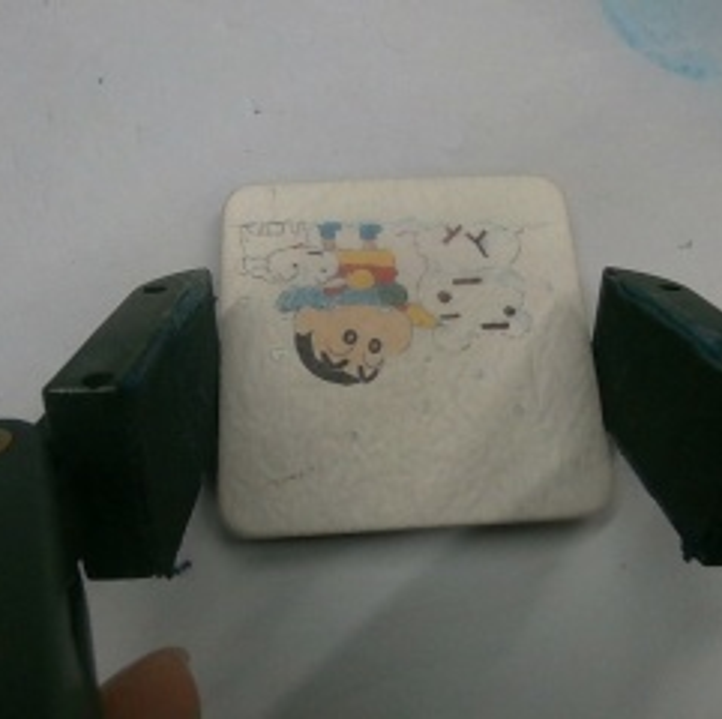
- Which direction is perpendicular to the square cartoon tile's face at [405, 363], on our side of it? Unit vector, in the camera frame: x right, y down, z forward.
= (0.01, -0.30, -0.95)
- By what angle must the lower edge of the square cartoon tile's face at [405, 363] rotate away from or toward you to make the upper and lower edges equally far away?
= turn it 17° away from me
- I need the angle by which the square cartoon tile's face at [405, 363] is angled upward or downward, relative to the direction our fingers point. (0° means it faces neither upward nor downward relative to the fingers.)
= 35° upward
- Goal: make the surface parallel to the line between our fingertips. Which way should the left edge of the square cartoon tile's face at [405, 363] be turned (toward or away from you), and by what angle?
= turn it 2° away from me
